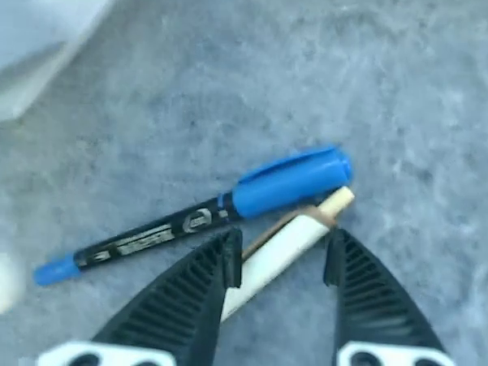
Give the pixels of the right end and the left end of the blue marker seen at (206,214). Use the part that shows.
(348,158) and (35,281)
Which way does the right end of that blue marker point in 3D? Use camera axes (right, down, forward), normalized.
(0.85, -0.35, -0.40)
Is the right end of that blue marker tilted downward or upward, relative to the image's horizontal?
upward
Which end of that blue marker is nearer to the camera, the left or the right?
the right end
